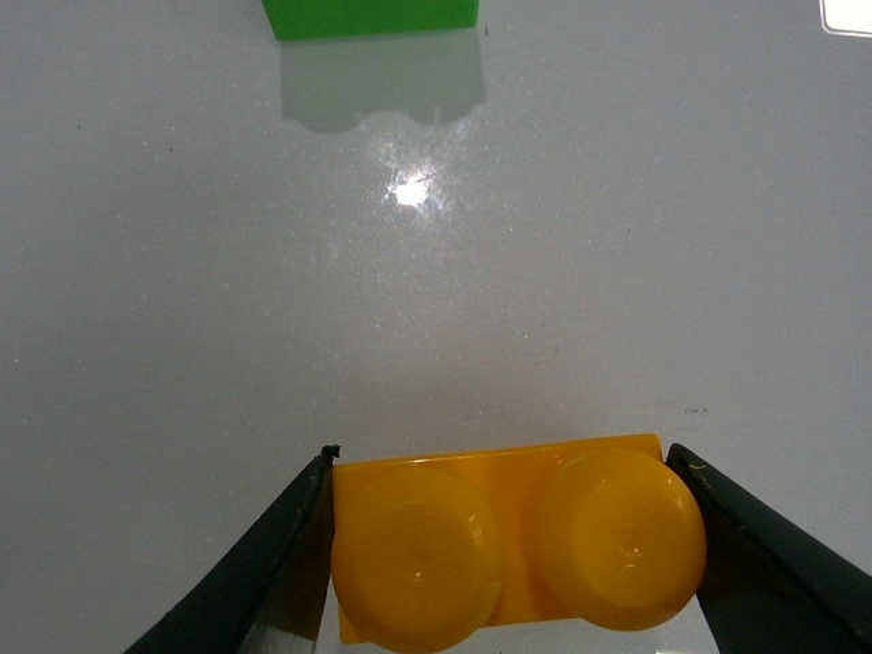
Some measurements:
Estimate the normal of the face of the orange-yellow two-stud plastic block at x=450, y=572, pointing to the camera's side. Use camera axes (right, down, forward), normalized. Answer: [-0.01, -0.30, -0.95]
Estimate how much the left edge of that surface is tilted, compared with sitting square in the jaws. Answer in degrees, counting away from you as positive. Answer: 2
